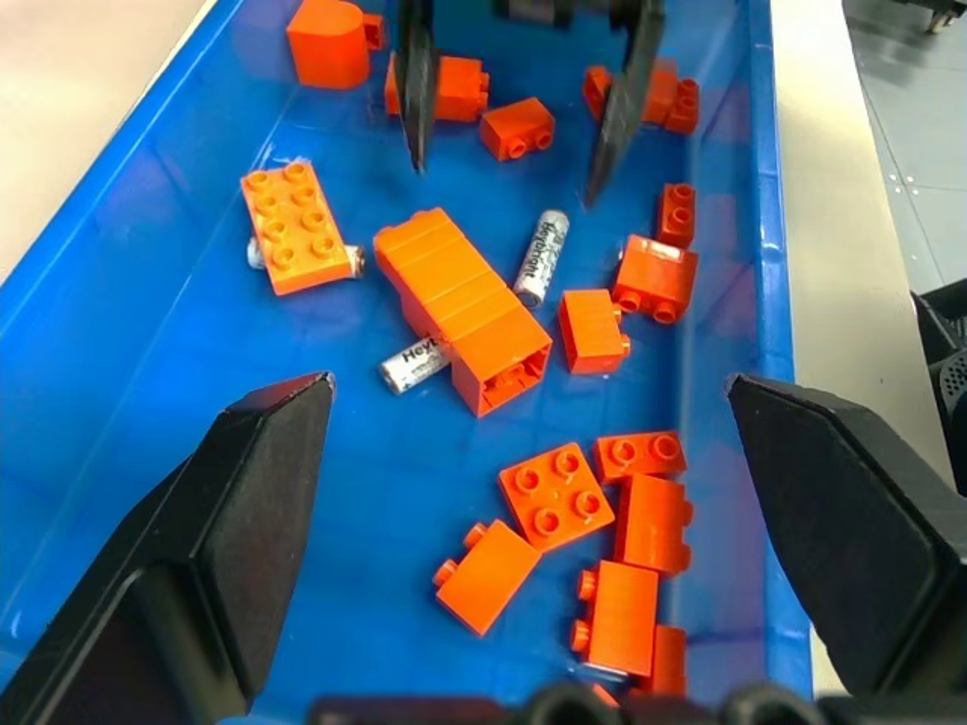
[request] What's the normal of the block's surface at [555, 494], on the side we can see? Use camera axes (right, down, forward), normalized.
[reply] (0.05, -0.52, -0.85)
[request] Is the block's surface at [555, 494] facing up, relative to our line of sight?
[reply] yep
